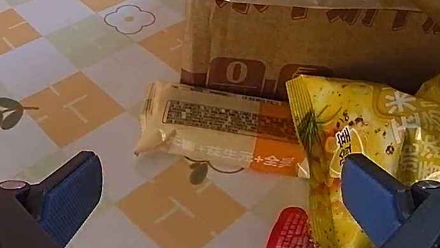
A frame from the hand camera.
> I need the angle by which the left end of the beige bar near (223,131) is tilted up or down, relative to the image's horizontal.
Up by 12 degrees
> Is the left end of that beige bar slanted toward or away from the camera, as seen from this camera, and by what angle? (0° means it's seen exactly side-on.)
0 degrees
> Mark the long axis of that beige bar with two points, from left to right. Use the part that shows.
(140,112) and (306,147)
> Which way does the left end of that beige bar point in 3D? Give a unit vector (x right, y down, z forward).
[-0.98, -0.21, 0.01]
